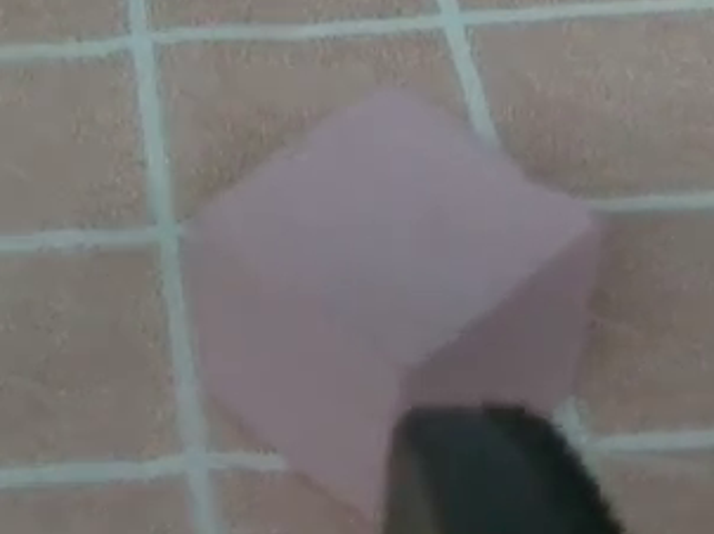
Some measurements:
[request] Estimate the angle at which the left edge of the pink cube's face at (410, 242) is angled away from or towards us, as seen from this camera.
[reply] 4° towards
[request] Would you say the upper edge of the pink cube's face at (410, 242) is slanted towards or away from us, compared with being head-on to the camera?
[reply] away
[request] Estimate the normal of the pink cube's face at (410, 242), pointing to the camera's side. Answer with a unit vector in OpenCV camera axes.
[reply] (0.04, -0.64, -0.77)
